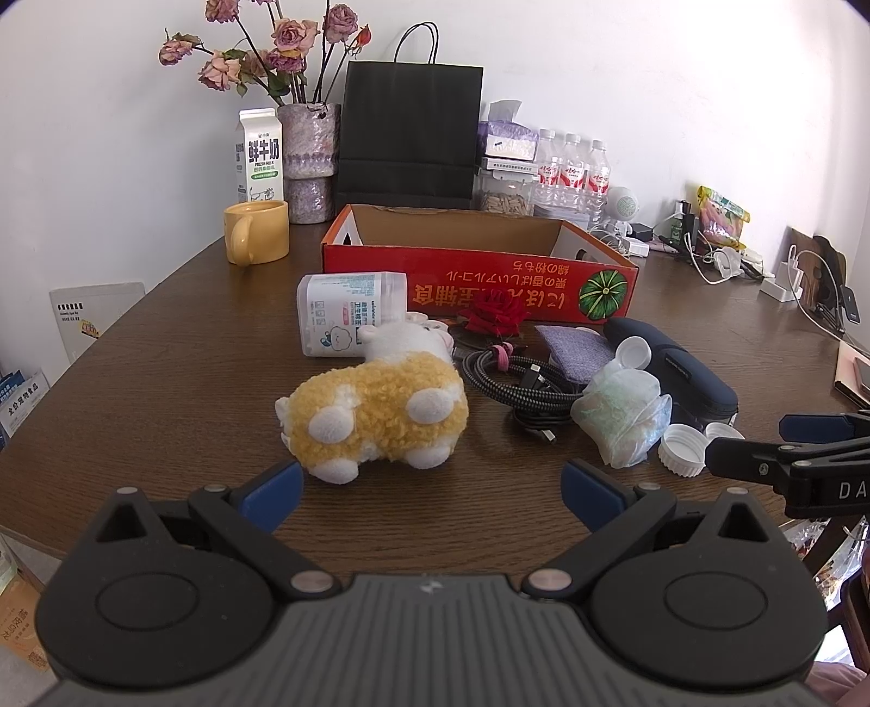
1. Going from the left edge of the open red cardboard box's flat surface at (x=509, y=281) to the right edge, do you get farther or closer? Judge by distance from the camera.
Farther.
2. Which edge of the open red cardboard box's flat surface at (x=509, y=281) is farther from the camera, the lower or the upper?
Lower.
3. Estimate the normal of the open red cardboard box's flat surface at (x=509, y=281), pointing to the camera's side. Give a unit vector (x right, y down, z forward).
[0.09, 0.54, -0.84]
